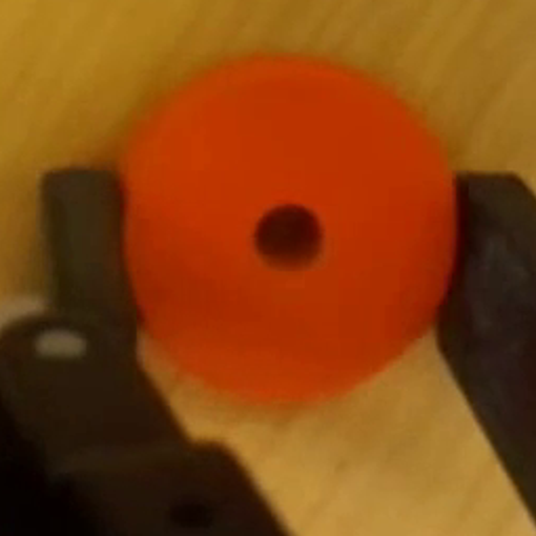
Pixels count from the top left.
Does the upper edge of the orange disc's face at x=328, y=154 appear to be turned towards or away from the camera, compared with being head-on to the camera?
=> towards
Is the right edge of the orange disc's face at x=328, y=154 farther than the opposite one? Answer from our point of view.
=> yes
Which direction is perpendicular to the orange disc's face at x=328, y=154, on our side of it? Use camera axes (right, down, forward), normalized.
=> (0.17, 0.22, -0.96)
